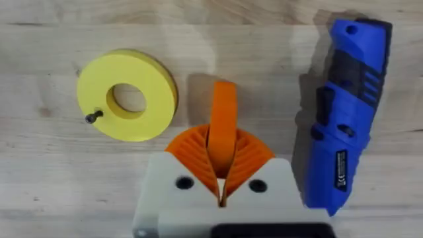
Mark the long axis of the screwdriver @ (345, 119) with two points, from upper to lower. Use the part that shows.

(368, 19) and (323, 212)

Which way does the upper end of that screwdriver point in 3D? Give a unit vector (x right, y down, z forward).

[-0.02, -0.90, -0.43]

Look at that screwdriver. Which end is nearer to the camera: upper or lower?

the upper end

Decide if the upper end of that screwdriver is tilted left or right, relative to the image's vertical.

right

